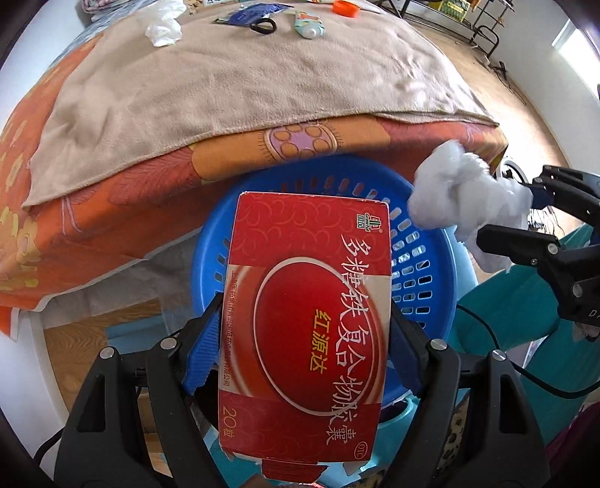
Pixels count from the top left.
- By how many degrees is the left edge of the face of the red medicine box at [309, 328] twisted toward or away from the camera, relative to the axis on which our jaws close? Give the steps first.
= Normal (right, down, forward): [-0.02, -0.29, -0.96]
Line between the fingertips: [1.00, 0.01, 0.01]
Result: 2 degrees away from the camera
